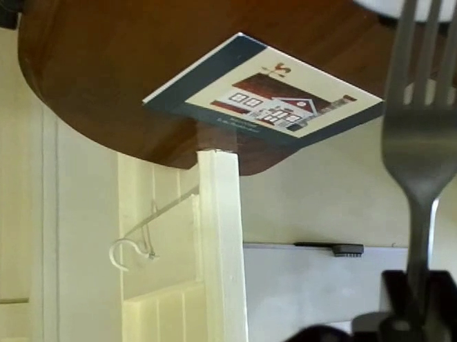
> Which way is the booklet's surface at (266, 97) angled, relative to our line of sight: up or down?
down
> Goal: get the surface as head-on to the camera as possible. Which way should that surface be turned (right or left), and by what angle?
turn it left by 6 degrees
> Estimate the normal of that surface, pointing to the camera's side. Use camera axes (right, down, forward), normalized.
(0.03, 0.95, -0.31)
